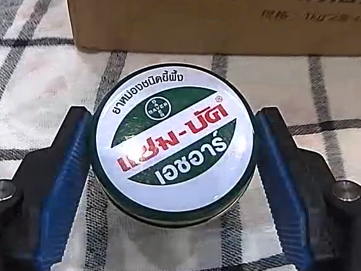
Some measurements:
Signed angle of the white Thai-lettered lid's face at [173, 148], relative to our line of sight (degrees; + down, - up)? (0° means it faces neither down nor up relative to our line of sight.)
-18
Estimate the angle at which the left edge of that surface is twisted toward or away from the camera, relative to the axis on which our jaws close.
away by 1°
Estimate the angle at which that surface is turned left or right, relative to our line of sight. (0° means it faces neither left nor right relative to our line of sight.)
0°
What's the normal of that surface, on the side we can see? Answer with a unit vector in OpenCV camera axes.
[0.02, -0.35, -0.94]
